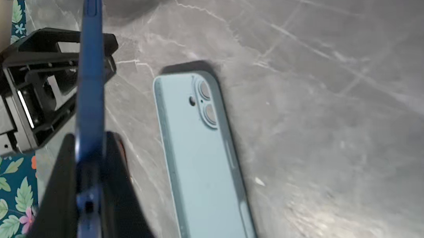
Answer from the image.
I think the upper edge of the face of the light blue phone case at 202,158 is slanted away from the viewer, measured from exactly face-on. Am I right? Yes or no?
no
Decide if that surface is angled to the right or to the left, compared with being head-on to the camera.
to the left
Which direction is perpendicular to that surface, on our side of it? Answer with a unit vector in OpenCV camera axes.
x=-0.65, y=0.24, z=-0.72
